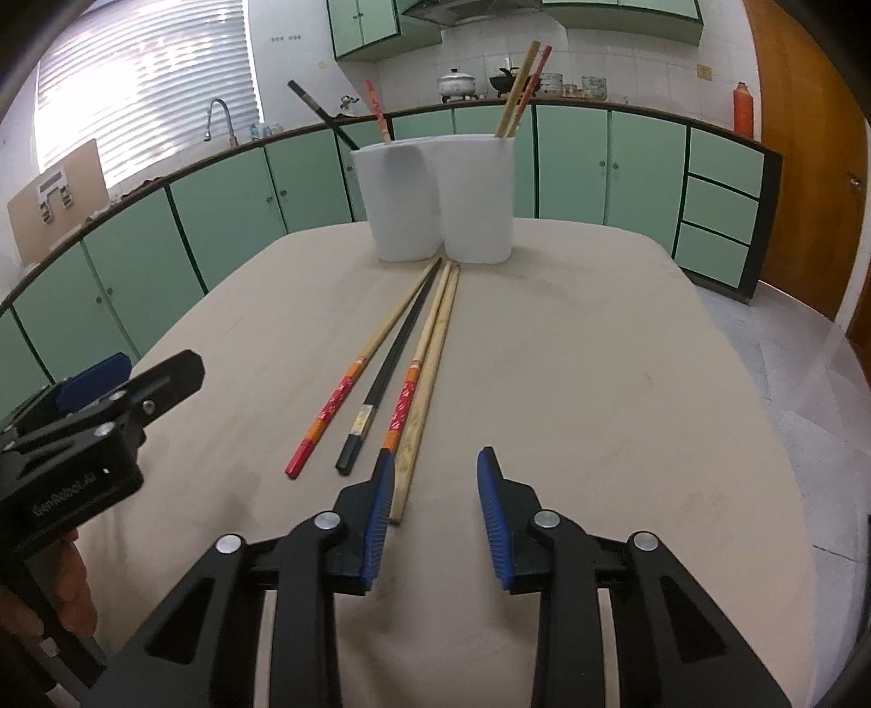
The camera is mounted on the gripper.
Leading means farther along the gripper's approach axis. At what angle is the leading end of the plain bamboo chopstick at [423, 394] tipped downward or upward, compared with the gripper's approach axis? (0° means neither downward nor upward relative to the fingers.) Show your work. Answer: Ends: upper [457, 264]; lower [390, 523]
Axis, lower to upper (right, down, forward): (0.16, -0.62, 0.77)
Fingers: (0.00, -0.21, 0.98)
Result: Up by 27°.
